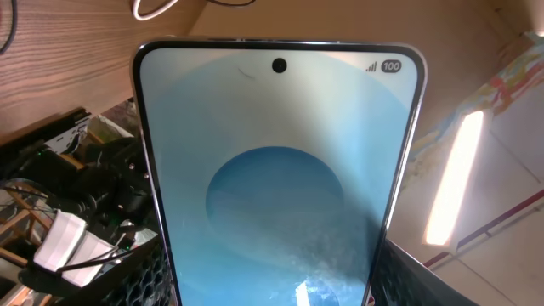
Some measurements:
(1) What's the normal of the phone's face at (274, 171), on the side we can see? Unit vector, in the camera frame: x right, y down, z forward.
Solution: x=-0.01, y=0.38, z=-0.93
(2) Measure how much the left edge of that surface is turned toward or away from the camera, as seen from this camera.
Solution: 0 degrees
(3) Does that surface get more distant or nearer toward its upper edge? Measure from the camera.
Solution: nearer
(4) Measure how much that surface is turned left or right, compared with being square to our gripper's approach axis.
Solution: 0 degrees
